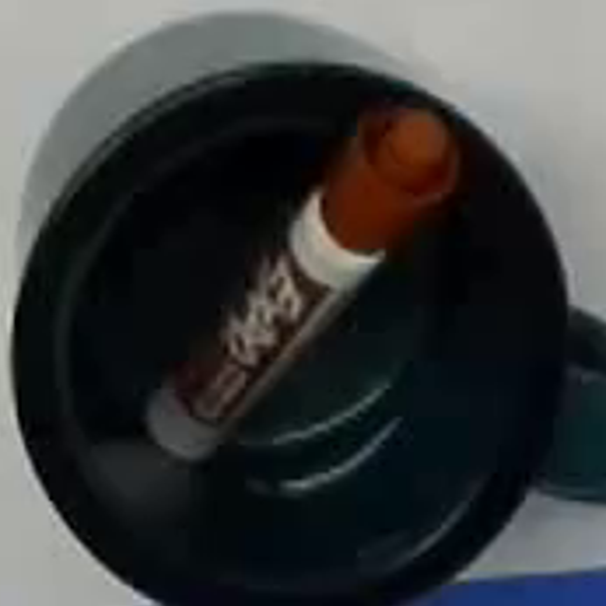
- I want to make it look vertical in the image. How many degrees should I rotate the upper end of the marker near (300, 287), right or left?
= turn it 39 degrees left
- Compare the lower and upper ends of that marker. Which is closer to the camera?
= upper
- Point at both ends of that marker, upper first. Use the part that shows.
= (439, 117) and (164, 451)
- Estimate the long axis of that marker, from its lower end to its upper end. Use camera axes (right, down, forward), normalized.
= x=0.42, y=-0.48, z=-0.77
